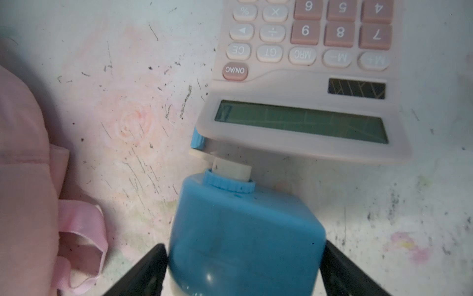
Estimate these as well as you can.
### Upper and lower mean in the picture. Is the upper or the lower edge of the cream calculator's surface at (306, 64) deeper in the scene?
upper

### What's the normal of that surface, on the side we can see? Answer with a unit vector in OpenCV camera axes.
[-0.15, -0.18, -0.97]

